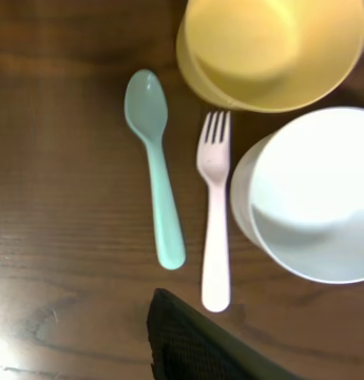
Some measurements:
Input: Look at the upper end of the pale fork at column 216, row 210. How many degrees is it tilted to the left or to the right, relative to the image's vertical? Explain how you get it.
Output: Ends: upper column 216, row 111; lower column 216, row 312
Result: 0 deg
